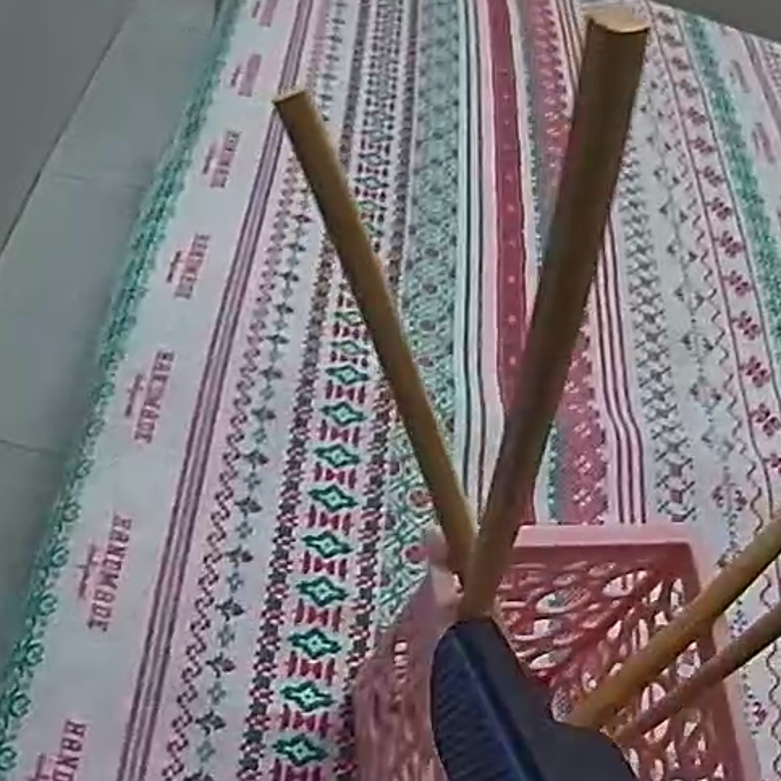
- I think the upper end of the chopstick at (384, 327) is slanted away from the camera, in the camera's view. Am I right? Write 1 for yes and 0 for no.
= 0
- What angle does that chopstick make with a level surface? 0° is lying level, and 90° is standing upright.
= 49°
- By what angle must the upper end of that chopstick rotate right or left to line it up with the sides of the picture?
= turn it 21° right
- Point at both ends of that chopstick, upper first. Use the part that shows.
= (289, 91) and (471, 566)
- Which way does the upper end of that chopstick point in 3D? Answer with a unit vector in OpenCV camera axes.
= (-0.32, -0.84, -0.44)
